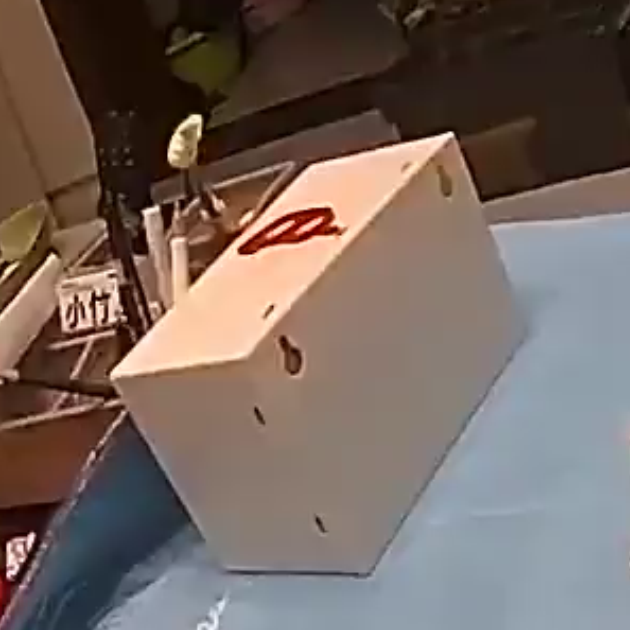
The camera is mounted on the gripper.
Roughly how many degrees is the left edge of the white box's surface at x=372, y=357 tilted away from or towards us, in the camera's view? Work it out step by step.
Normal (right, down, forward): (0.73, -0.08, -0.68)
Result: 49° towards us
